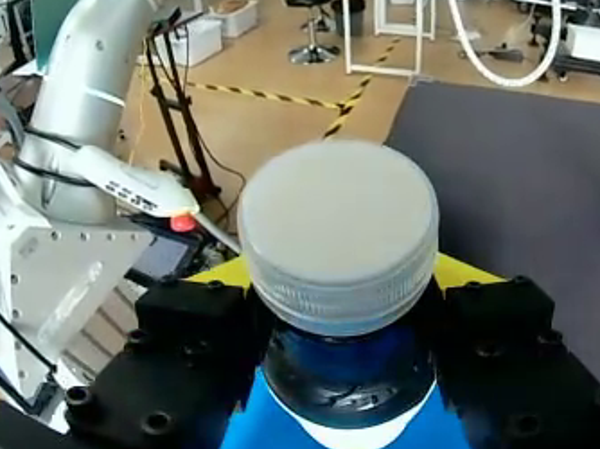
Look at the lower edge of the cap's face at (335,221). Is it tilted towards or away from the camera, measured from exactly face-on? Towards the camera.
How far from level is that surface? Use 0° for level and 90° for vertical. 13°.
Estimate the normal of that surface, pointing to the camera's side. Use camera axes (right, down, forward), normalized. [-0.14, -0.48, -0.87]
